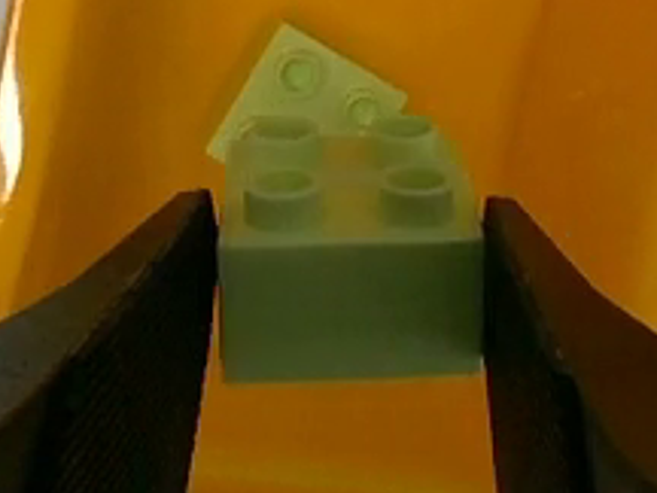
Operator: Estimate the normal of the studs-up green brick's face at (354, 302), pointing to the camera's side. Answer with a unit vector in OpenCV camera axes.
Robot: [0.03, 0.51, -0.86]
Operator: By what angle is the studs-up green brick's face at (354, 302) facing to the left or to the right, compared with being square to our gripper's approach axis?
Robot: 6 deg right.
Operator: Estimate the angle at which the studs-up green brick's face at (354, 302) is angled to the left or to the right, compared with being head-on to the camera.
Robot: 4 deg right.
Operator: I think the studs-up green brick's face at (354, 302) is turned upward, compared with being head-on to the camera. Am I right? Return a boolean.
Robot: False
